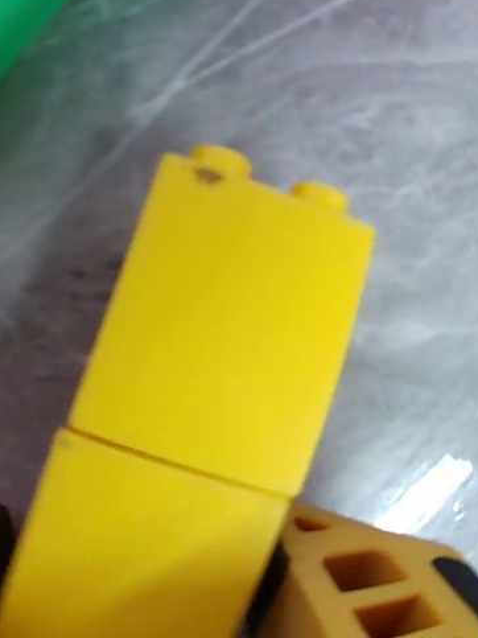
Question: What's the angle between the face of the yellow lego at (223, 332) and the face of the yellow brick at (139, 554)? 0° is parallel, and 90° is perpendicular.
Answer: 0°.

